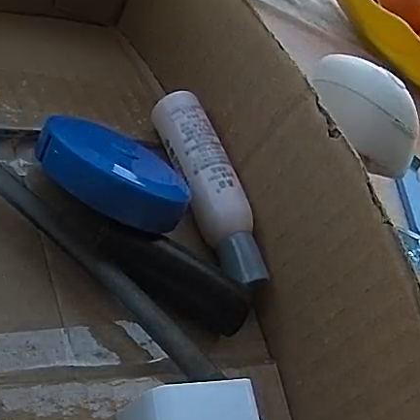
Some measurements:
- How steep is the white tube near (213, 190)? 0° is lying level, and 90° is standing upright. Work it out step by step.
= Ends: upper (170, 92); lower (247, 291)
Axis, lower to upper (right, down, forward): (-0.34, -0.87, 0.36)
Up: (0.54, -0.60, -0.59)
Result: 7°
